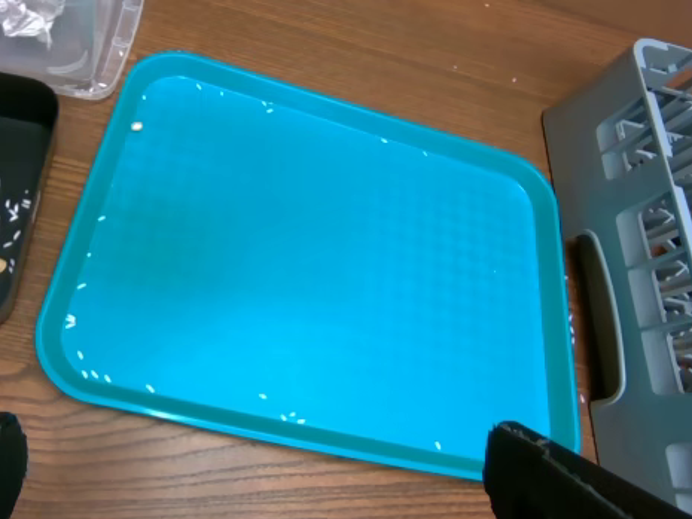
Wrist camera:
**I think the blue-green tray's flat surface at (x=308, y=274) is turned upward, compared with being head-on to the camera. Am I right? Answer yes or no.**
yes

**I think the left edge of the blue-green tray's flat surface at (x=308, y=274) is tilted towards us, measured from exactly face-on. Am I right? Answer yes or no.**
yes

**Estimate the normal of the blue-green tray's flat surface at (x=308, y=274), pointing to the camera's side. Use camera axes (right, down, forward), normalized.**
x=0.39, y=-0.37, z=-0.84

